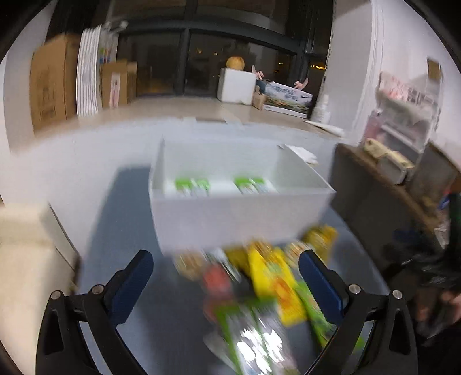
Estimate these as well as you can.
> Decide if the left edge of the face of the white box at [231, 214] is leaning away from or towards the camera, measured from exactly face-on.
towards
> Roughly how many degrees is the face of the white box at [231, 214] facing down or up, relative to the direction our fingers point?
26 degrees down
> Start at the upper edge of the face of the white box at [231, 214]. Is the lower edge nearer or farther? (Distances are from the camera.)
farther
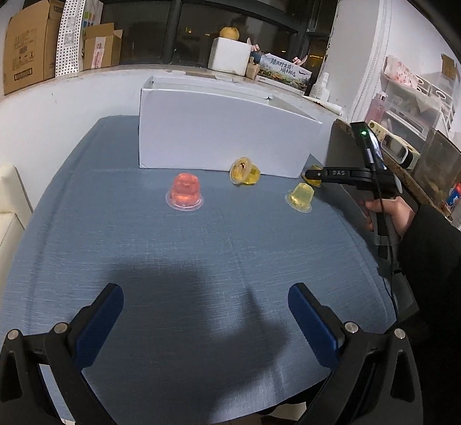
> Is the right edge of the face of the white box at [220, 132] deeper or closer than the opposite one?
deeper
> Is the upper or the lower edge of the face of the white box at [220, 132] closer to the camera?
upper
